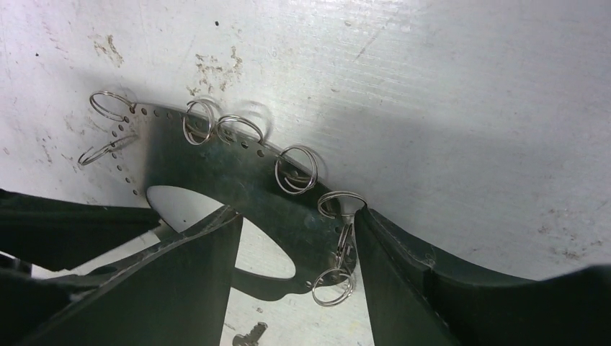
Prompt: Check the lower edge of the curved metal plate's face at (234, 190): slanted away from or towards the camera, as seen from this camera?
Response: away

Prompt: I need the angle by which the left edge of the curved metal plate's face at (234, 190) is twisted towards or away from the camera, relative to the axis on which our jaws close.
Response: 24 deg away

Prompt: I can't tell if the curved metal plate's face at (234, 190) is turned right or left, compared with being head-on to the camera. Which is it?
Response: left

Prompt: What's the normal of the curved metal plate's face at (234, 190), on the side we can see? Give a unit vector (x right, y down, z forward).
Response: (-0.39, 0.43, -0.81)

